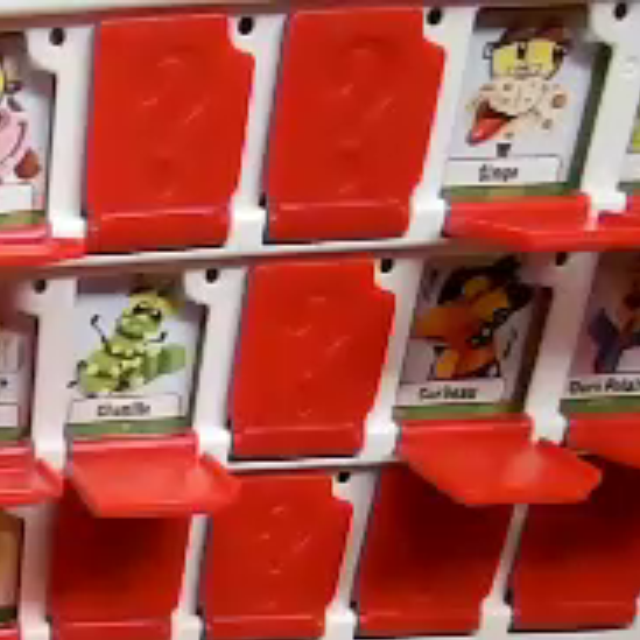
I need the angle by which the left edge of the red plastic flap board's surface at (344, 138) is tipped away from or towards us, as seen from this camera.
towards by 21 deg
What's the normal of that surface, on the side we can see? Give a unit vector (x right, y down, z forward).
(0.36, 0.20, -0.91)
